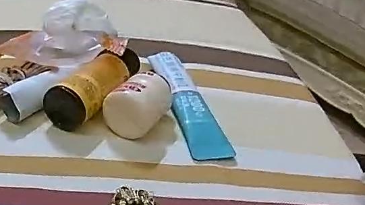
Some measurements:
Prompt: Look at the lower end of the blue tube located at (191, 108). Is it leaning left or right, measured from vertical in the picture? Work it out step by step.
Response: Ends: lower (217, 168); upper (161, 49)
Result: Right.

